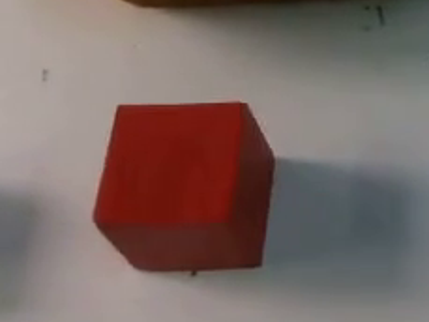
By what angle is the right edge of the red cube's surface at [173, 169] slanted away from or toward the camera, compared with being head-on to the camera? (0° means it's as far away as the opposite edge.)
Toward by 19°.
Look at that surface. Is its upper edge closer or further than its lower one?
Further.
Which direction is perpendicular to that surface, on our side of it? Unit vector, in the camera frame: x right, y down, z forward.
x=-0.26, y=-0.45, z=-0.86
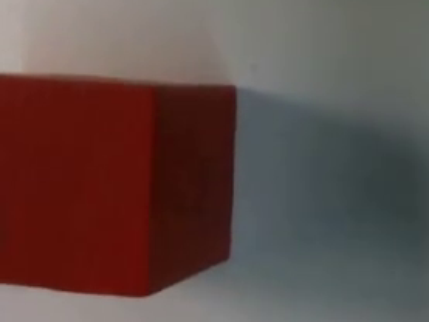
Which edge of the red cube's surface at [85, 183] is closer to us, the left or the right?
Right.
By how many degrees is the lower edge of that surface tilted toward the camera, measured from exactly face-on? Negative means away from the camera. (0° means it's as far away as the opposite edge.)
-4
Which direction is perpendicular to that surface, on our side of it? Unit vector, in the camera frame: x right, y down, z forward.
x=-0.38, y=0.05, z=-0.92
